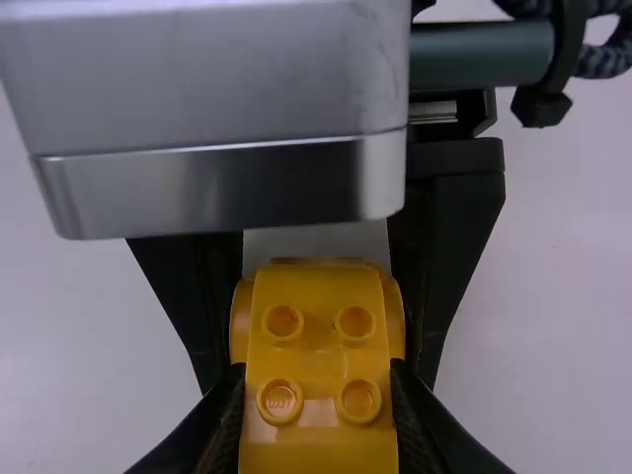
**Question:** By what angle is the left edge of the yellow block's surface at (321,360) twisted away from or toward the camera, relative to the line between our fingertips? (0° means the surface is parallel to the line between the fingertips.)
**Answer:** toward by 1 degree

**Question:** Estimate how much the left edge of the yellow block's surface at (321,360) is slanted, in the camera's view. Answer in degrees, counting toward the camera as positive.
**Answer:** 1

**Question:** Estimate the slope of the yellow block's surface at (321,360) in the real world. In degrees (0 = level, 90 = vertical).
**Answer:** 4 degrees

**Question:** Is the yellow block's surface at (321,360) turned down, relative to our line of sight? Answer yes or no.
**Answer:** no

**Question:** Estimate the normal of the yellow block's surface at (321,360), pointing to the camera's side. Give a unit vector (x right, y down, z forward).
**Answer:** x=0.01, y=-0.57, z=-0.82

